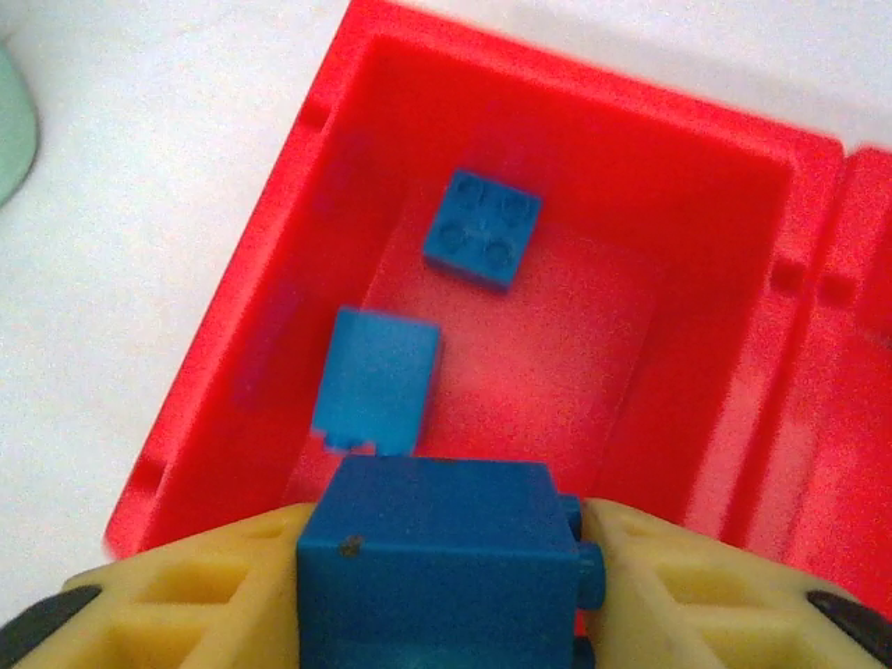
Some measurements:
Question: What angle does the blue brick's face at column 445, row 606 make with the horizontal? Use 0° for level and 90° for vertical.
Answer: 18°

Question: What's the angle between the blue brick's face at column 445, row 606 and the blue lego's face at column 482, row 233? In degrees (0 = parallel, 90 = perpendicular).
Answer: 13°

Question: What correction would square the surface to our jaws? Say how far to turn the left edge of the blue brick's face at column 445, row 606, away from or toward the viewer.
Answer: turn it 2° toward the viewer

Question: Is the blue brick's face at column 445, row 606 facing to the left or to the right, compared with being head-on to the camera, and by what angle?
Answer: 2° to the left

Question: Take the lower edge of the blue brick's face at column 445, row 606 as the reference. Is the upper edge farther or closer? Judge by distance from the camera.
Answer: closer

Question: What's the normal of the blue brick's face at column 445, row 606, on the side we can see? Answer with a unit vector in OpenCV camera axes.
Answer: [-0.03, 0.14, -0.99]

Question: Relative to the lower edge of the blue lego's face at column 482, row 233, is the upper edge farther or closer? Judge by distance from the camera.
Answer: farther

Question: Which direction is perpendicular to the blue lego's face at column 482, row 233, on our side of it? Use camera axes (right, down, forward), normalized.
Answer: [-0.03, -0.09, -1.00]

